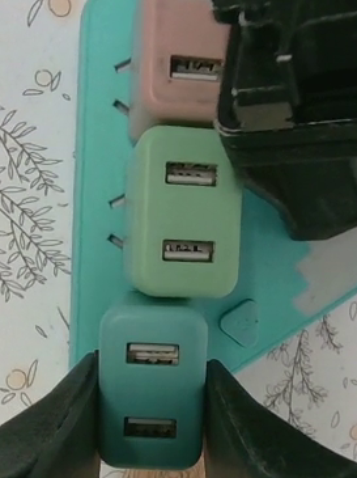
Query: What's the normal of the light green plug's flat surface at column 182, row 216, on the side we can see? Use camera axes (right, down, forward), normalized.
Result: (0.10, 0.01, -1.00)
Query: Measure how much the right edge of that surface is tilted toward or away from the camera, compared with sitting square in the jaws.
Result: 4 deg away from the camera
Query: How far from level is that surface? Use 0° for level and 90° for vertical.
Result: 14 deg
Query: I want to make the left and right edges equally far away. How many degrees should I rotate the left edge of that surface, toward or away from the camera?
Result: Turn it 6 deg away from the camera
